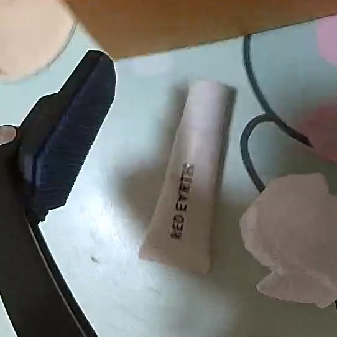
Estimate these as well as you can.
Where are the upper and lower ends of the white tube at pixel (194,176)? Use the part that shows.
(218,81) and (170,268)
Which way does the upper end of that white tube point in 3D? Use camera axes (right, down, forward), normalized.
x=0.25, y=-0.95, z=-0.19
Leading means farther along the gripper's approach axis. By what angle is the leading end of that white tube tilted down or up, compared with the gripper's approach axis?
Up by 50°
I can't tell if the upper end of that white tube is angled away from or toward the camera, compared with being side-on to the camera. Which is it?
Toward
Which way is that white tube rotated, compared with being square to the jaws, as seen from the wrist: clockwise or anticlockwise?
Clockwise
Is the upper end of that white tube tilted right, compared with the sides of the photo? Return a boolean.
True
